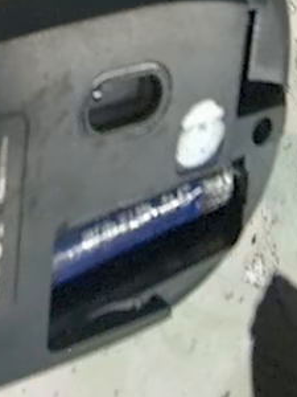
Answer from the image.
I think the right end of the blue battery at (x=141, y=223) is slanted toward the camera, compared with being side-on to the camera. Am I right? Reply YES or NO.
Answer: NO
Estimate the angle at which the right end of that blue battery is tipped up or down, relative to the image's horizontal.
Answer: up by 23°
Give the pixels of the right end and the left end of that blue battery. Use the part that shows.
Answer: (x=237, y=182) and (x=46, y=264)
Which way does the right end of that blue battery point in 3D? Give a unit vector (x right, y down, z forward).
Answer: [0.73, -0.28, 0.62]
